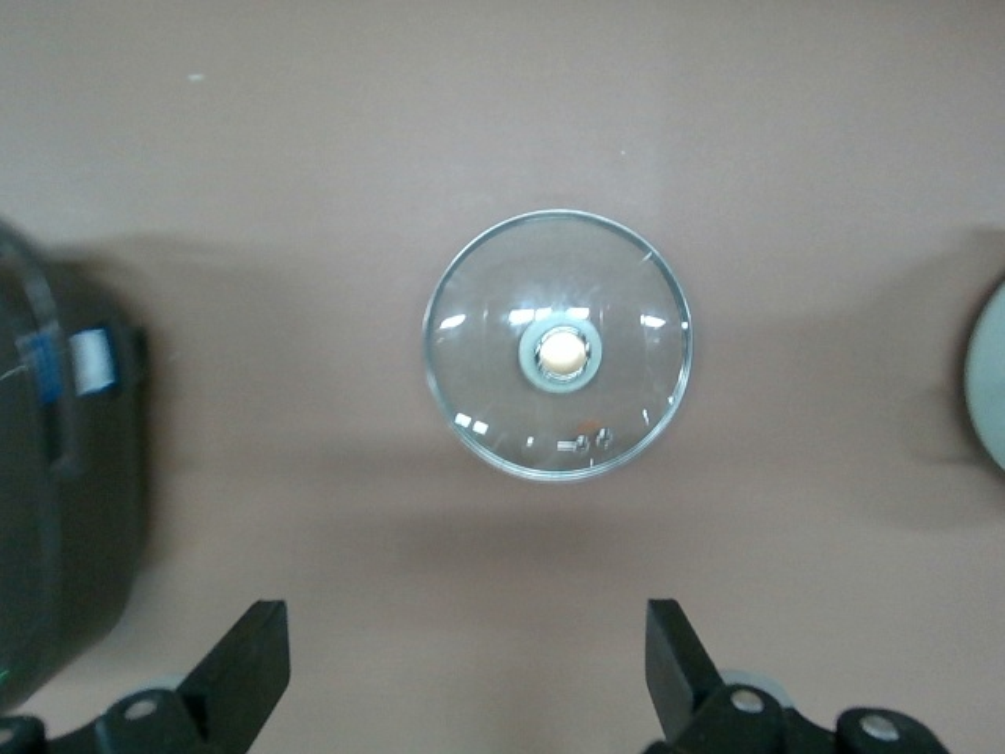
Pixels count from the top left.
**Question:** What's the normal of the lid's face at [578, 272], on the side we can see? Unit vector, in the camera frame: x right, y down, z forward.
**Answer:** [-0.02, 0.11, -0.99]

